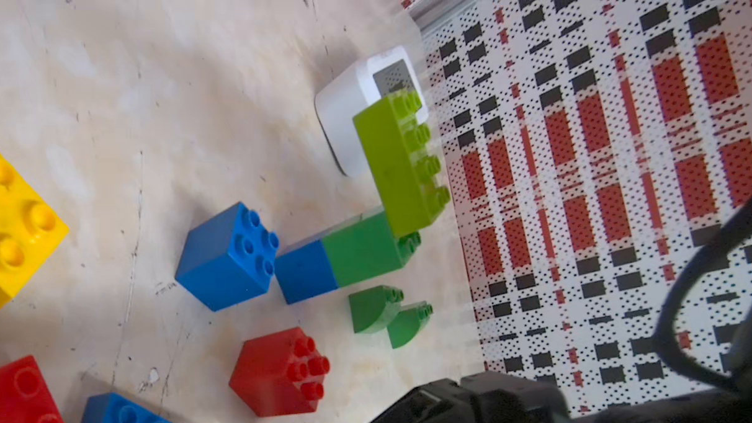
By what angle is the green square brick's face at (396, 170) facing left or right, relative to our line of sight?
Left by 14 deg.
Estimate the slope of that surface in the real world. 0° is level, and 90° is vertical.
90 deg.
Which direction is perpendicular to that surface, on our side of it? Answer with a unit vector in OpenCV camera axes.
x=-0.27, y=0.21, z=-0.94
